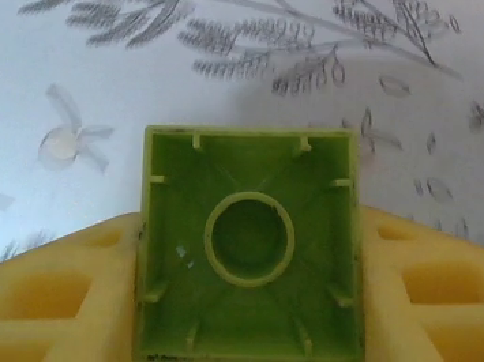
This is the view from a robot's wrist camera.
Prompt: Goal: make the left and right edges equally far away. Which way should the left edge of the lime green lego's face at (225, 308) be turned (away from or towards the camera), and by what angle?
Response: turn it 6° towards the camera

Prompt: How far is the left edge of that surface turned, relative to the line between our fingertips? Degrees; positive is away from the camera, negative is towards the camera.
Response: 5

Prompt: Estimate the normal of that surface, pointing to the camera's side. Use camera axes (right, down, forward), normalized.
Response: x=-0.08, y=-0.03, z=-1.00

